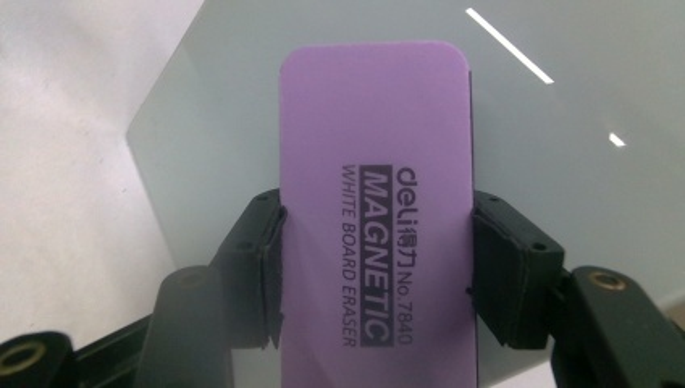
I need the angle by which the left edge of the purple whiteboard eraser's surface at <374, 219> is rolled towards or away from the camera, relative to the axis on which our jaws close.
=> Away by 7 deg.
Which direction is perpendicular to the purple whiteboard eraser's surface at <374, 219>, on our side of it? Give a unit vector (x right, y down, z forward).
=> x=-0.11, y=-0.03, z=-0.99
